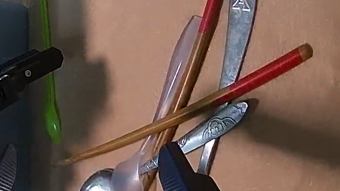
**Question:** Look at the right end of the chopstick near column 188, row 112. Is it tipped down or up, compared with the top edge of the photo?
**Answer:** Up.

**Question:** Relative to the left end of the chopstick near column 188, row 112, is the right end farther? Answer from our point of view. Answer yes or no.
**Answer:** No.

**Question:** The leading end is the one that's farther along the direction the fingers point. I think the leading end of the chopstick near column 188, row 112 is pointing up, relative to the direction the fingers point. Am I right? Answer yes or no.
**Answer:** No.

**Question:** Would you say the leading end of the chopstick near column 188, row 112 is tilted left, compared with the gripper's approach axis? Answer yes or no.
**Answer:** Yes.

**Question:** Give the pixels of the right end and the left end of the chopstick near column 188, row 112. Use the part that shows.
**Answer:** column 312, row 48 and column 57, row 165

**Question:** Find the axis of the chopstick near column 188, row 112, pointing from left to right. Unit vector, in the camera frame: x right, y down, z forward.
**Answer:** x=0.76, y=-0.38, z=-0.53

